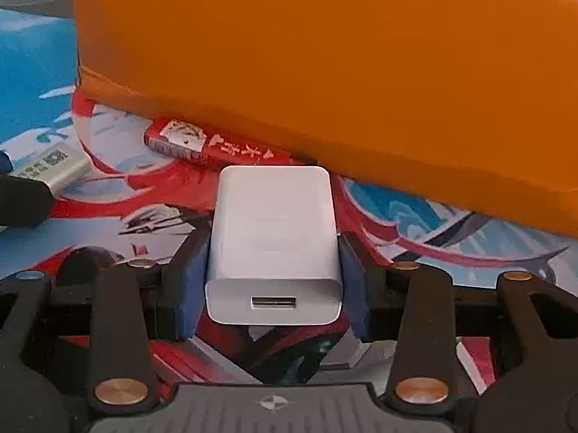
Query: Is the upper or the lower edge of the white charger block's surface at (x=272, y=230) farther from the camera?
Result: The upper edge.
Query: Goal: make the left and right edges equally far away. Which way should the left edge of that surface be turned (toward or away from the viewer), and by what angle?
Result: Turn it 1° away from the viewer.
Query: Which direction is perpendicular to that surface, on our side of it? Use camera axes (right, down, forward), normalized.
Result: (0.04, -0.70, -0.71)
